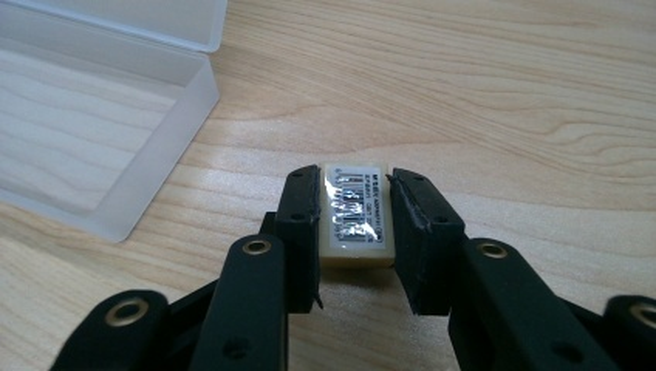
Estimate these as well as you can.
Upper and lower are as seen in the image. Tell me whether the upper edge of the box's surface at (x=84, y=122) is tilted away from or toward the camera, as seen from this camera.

away

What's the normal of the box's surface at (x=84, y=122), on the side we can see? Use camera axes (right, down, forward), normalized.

x=0.01, y=-0.48, z=-0.88

